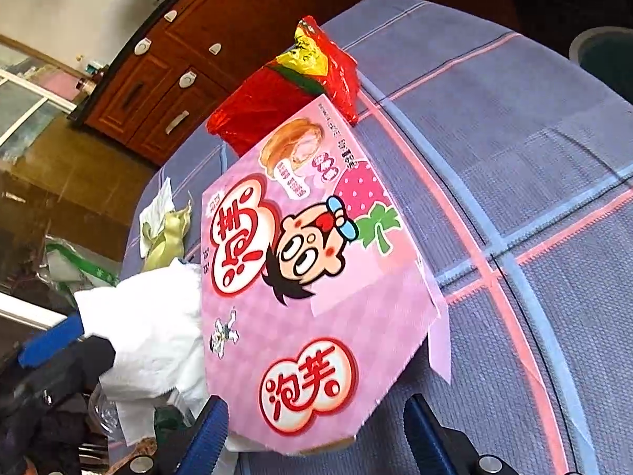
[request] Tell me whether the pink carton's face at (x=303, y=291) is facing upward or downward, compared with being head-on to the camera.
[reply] up
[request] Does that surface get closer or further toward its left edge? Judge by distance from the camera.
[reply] further
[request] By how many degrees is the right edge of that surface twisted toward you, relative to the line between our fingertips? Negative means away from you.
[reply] 35
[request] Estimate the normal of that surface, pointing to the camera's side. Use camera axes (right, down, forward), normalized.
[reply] (-0.57, -0.45, -0.69)
